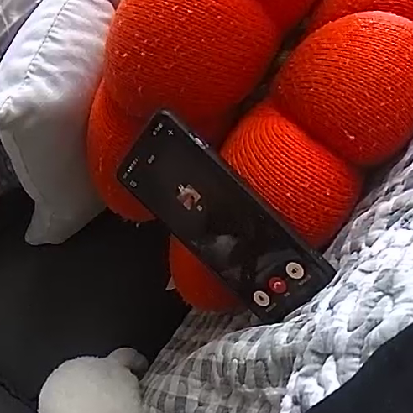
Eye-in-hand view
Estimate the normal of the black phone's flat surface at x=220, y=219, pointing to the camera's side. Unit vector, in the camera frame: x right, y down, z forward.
(-0.49, 0.44, -0.75)
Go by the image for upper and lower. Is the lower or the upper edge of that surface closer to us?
The upper edge
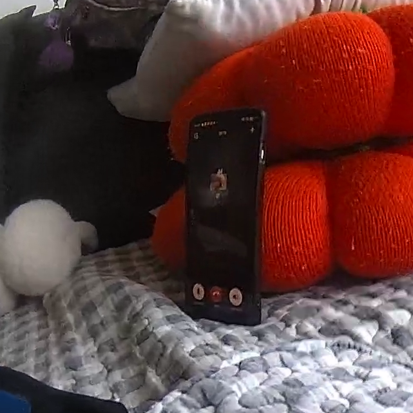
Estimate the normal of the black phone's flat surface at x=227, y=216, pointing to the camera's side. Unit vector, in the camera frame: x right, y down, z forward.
(-0.67, 0.02, -0.74)
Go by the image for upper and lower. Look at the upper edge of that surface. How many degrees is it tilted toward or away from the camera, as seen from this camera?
Toward the camera by 3 deg
